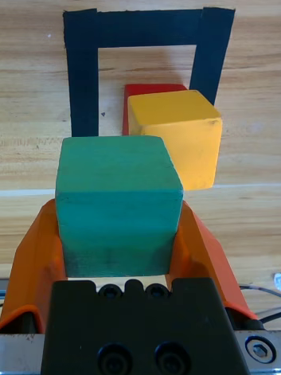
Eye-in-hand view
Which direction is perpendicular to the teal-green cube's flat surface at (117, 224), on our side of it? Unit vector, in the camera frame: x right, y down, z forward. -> x=0.11, y=0.59, z=-0.80
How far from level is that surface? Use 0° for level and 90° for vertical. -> 2°
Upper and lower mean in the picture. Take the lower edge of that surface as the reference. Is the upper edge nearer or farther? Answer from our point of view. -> nearer
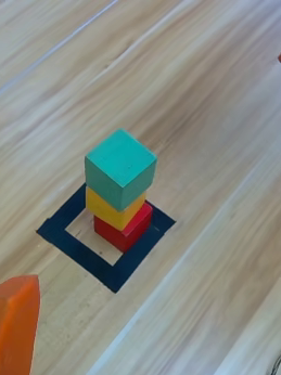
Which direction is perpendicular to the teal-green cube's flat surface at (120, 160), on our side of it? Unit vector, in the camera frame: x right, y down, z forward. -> x=0.12, y=-0.47, z=-0.87
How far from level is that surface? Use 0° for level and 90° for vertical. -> 4°
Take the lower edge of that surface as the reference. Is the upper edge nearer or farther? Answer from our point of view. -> farther
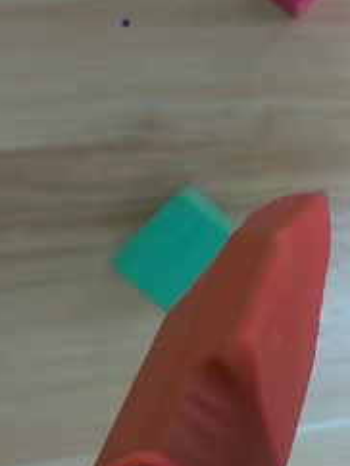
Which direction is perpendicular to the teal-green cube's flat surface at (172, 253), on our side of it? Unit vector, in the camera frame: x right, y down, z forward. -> x=-0.12, y=0.04, z=-0.99
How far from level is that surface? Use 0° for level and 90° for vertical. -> 5°
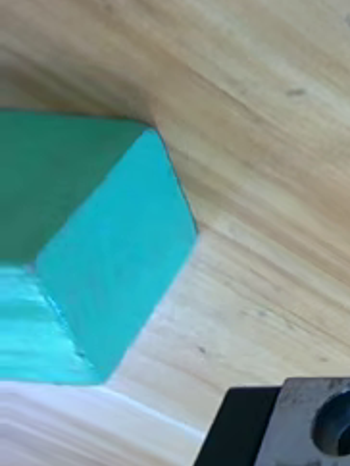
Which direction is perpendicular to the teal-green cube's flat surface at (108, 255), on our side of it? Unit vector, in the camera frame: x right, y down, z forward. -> x=0.86, y=0.13, z=-0.50
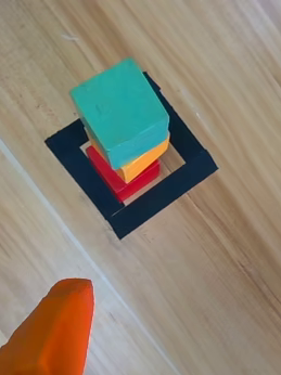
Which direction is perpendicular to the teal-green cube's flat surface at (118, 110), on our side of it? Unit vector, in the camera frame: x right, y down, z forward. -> x=-0.01, y=-0.21, z=-0.98
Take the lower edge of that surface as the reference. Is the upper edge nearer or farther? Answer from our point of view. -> farther
